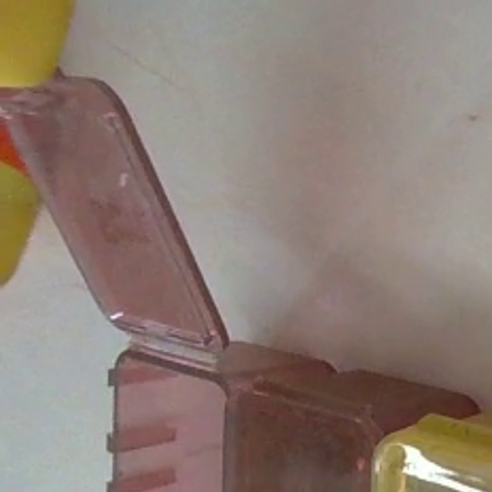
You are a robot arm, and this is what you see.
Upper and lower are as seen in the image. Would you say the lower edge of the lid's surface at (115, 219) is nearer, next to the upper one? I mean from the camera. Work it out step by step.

Normal (right, down, forward): [-0.69, 0.47, -0.55]
Result: No.

